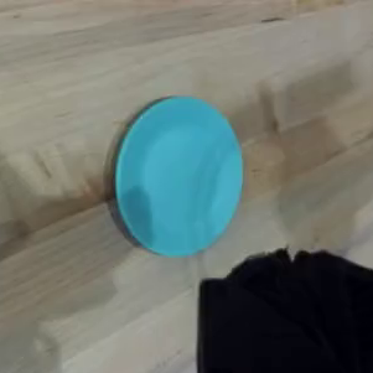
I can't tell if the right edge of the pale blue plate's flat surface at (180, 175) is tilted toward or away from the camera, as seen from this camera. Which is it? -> away from the camera
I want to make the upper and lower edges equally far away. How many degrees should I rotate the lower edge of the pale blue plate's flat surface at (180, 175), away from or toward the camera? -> turn it toward the camera by 5 degrees
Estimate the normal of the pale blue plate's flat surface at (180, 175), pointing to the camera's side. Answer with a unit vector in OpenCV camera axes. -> [0.61, 0.09, -0.79]
